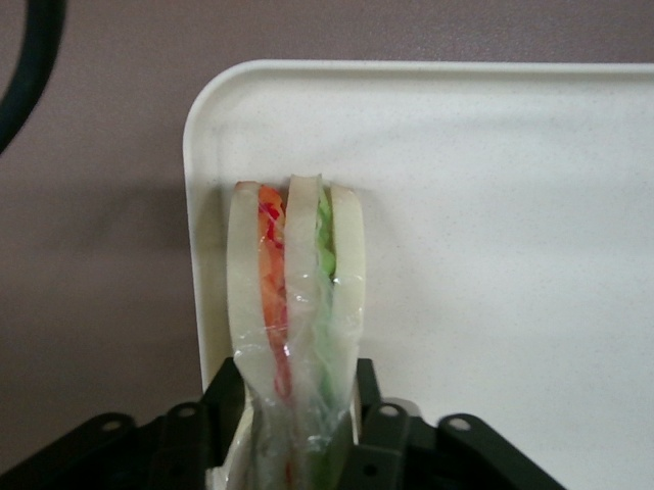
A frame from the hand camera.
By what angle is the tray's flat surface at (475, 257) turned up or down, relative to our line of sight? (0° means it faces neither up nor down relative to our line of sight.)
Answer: 15° down
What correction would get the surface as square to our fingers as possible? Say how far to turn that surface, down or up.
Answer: turn it 4° up
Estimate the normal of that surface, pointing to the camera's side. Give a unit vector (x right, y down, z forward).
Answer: [-0.02, 0.22, -0.98]
